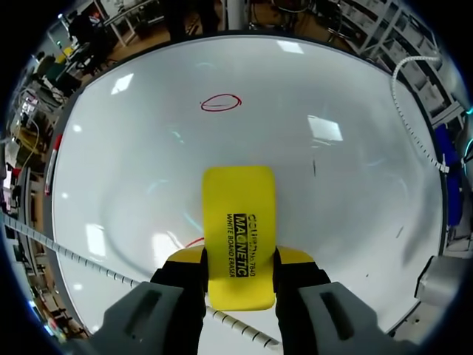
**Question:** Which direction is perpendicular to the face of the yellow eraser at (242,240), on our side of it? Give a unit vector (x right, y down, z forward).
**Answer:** (-0.03, -0.16, -0.99)

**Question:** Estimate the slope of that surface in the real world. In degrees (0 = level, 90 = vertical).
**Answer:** 3°

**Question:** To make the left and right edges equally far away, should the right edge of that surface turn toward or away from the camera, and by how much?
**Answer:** 0°

